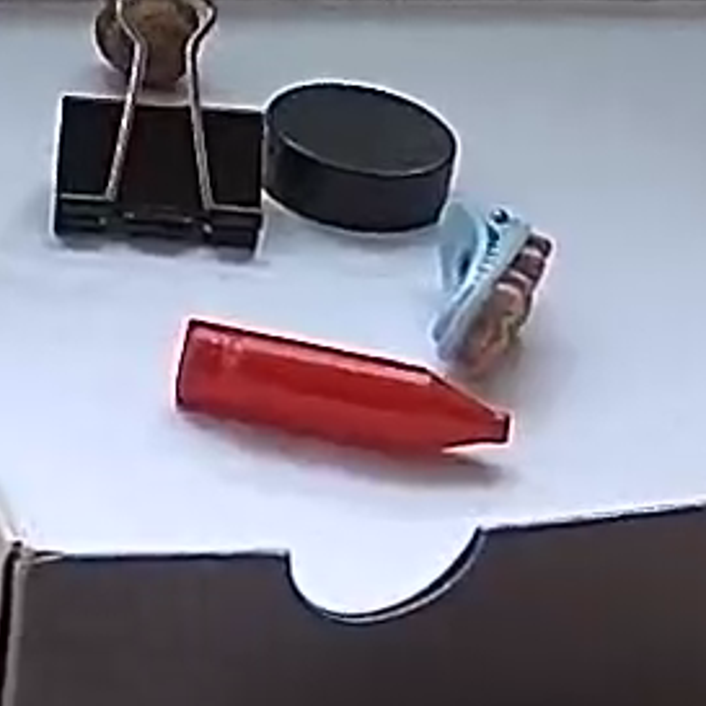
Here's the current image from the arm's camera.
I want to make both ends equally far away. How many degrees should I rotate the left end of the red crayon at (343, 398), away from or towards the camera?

Turn it away from the camera by 1 deg.

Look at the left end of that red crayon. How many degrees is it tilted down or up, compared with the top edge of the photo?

Up by 12 deg.

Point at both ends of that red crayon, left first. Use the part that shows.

(178, 364) and (508, 432)

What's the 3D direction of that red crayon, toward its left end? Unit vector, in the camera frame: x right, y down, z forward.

x=-0.98, y=-0.20, z=-0.02

